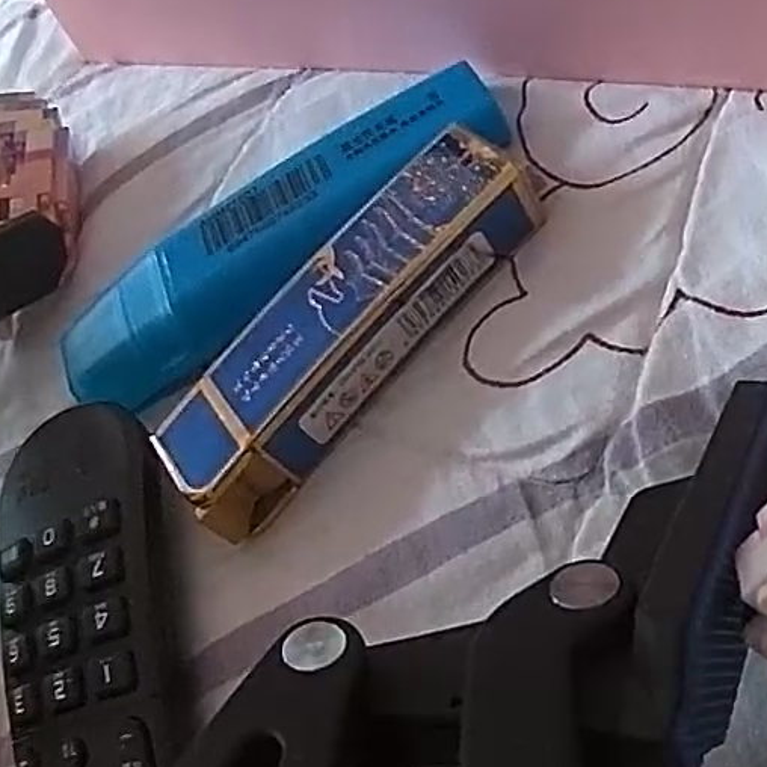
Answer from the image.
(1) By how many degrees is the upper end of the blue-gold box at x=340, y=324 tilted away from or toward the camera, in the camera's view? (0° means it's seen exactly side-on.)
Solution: 3° away
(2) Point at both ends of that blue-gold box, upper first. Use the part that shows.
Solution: x=511, y=154 and x=182, y=502
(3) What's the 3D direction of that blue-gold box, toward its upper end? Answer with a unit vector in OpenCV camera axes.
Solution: x=0.70, y=-0.72, z=0.03
